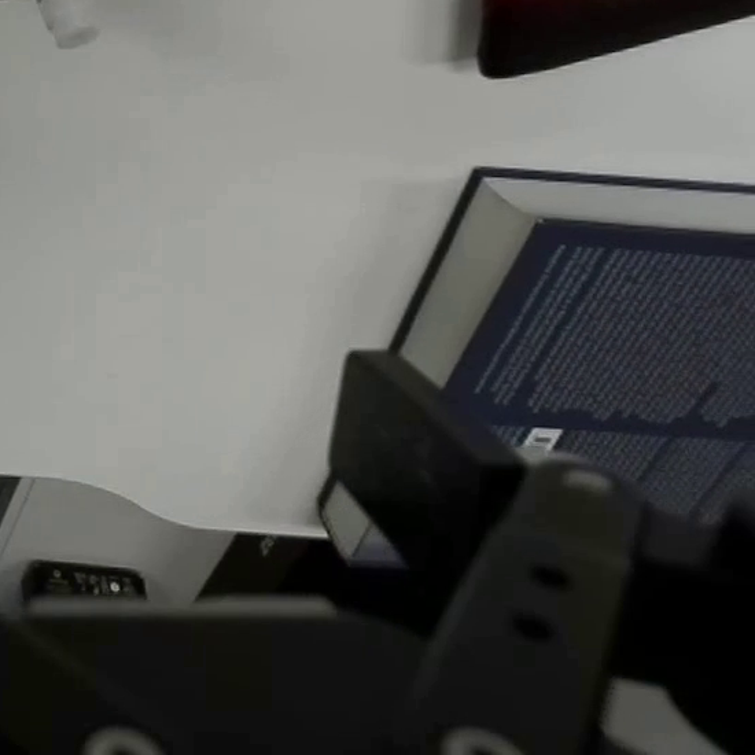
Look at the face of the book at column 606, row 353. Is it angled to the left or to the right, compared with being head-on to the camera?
right

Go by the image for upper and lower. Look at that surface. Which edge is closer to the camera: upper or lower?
upper

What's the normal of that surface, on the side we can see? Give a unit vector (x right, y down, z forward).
x=0.37, y=0.64, z=-0.67

